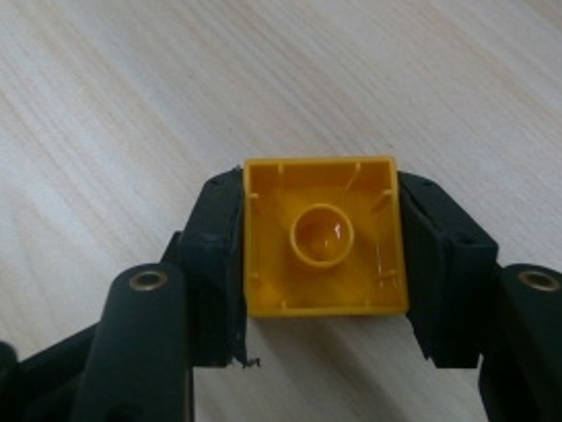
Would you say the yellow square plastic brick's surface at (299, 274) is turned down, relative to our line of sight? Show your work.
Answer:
Normal (right, down, forward): x=0.01, y=-0.28, z=-0.96
Result: No.
